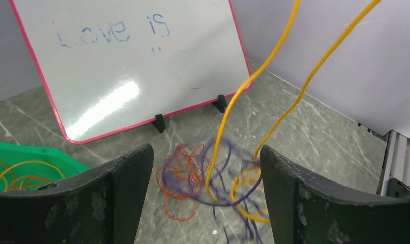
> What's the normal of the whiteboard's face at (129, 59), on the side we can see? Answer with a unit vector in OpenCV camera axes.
[0.37, -0.02, -0.93]
